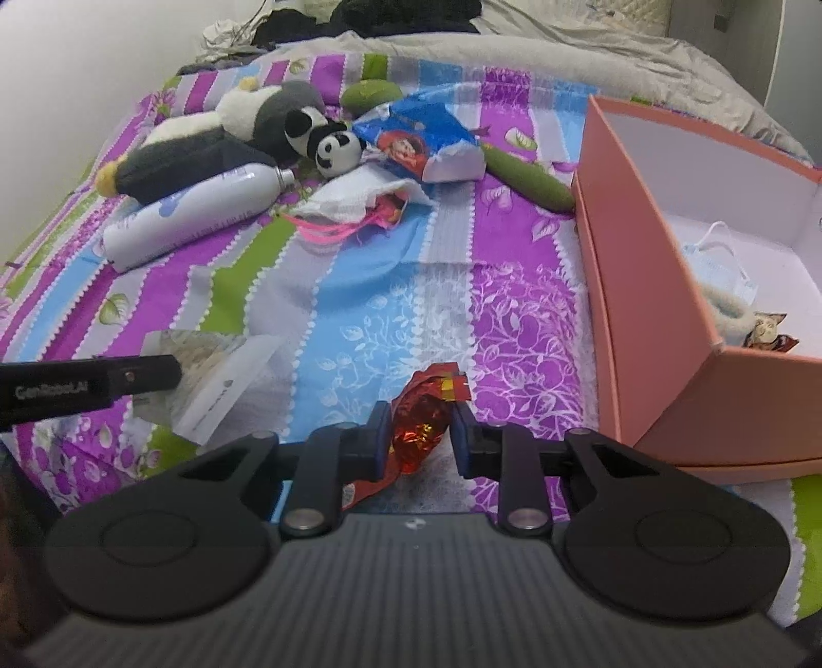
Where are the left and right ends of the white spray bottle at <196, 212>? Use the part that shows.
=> <104, 259> and <294, 174>
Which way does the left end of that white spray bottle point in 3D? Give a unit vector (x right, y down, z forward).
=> (-0.86, 0.42, -0.30)
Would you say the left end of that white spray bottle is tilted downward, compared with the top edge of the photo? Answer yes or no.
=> yes
